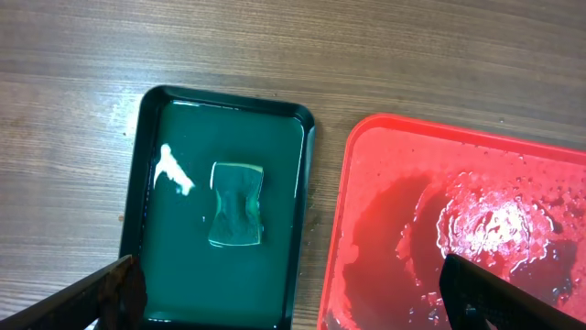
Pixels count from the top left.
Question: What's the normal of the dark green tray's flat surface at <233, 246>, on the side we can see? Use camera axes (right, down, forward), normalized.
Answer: (0.08, -0.03, -1.00)

